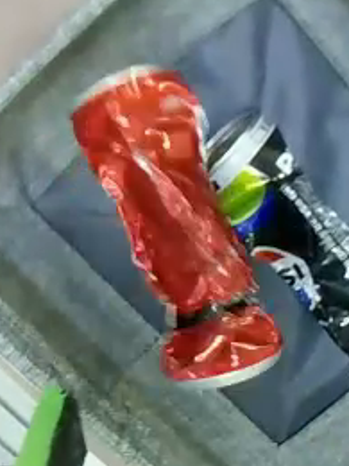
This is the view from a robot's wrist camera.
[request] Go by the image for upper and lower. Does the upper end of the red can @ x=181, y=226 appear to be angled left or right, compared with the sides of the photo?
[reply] left
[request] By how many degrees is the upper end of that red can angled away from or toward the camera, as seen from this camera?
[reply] 0°
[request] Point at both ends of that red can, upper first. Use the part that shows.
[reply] x=123, y=70 and x=240, y=381
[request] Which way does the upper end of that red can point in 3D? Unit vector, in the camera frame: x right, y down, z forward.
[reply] (-0.35, -0.94, 0.00)
